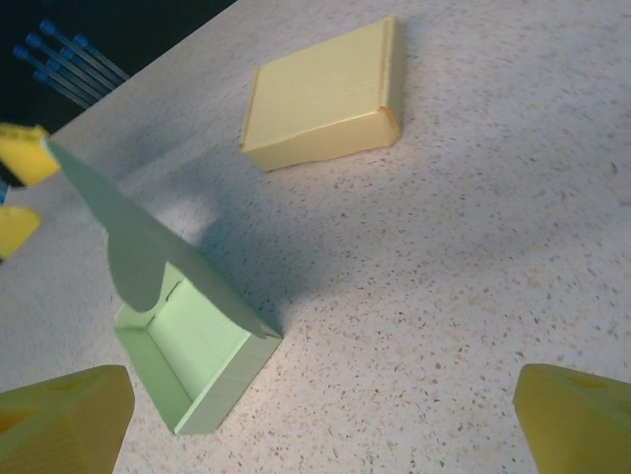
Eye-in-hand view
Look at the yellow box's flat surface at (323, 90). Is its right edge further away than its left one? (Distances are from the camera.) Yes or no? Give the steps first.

Normal (right, down, forward): [-0.51, -0.34, -0.79]
Result: No

